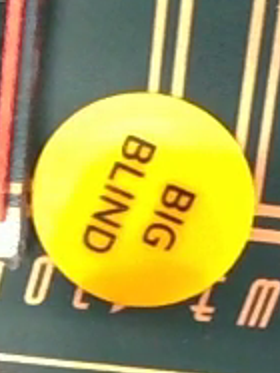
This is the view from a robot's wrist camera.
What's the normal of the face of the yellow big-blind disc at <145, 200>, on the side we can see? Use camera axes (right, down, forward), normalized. (-0.05, 0.27, -0.96)
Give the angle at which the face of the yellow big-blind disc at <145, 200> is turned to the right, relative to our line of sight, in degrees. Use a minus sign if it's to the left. -3
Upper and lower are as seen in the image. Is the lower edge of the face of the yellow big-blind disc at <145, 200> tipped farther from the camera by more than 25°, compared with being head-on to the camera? No
